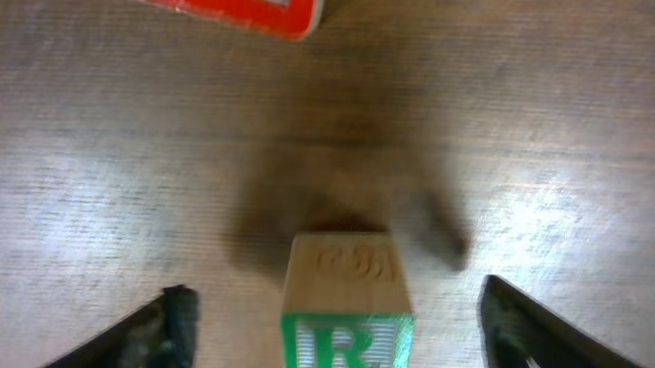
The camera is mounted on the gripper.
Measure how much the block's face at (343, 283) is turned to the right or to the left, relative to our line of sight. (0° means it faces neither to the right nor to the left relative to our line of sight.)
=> to the right by 2°
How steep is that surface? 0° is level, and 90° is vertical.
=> 87°
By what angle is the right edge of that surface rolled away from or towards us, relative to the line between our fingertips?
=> 0°
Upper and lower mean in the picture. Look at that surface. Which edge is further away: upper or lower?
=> the upper edge
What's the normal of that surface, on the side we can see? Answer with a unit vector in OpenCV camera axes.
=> (0.00, -0.87, -0.49)
